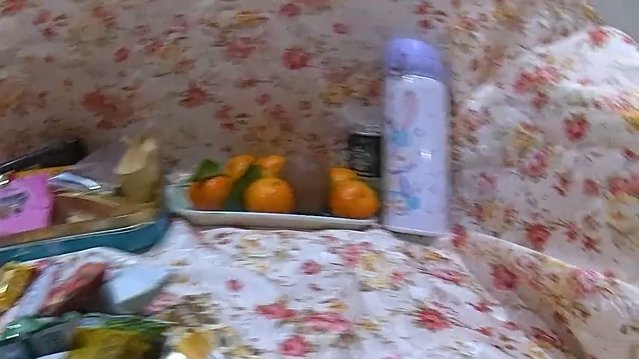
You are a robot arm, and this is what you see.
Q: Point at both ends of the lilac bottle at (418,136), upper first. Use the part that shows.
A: (413,38) and (414,234)
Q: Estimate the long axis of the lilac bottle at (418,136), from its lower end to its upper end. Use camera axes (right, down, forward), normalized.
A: x=0.05, y=-1.00, z=0.06
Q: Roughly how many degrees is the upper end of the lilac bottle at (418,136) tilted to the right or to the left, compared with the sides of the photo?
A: 0°
